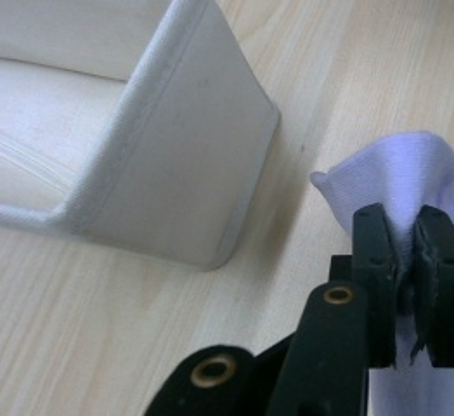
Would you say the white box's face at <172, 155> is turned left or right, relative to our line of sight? right
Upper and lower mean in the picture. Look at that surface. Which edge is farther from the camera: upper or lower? the lower edge
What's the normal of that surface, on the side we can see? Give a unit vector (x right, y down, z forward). (0.85, 0.27, -0.45)
